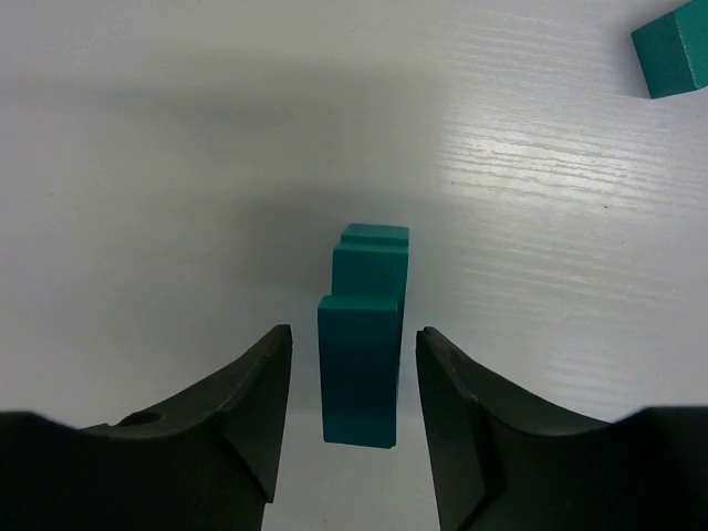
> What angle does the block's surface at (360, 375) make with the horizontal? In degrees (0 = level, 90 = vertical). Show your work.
Normal (right, down, forward): x=-0.06, y=0.27, z=-0.96
Up: x=-0.12, y=0.24, z=-0.96
Result: 4 degrees
